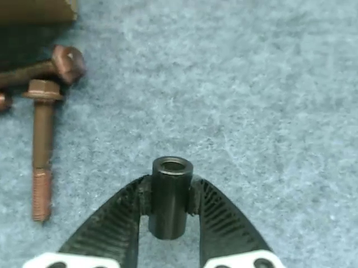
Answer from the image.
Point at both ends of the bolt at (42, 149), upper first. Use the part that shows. (44, 80) and (39, 221)
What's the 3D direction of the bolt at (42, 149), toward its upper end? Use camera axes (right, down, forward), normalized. x=0.09, y=-0.99, z=-0.10
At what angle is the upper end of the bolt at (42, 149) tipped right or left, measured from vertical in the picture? Right by 2°
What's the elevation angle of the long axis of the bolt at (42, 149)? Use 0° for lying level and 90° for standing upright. 5°
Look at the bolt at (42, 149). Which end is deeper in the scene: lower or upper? Lower
